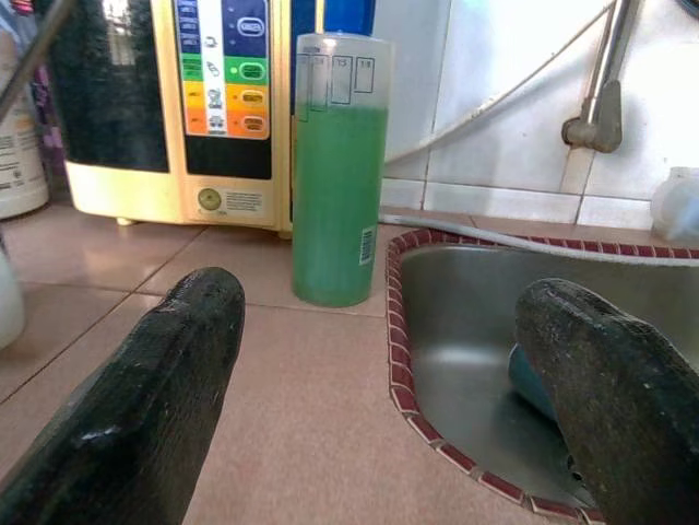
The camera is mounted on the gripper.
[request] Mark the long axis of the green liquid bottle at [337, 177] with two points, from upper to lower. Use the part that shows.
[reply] [348, 34] and [326, 305]
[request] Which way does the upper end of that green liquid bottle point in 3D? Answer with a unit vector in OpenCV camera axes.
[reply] [0.09, -0.92, -0.39]
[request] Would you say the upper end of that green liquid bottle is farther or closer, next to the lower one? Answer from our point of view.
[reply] closer
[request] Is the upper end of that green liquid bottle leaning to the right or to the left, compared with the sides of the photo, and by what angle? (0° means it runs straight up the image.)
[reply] right by 5 deg
